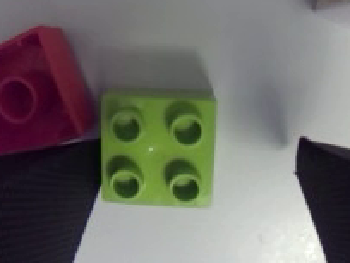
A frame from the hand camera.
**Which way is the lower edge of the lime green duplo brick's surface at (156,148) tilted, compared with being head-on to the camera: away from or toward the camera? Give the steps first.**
Normal (right, down, forward): (-0.03, 0.21, -0.98)
Result: away from the camera

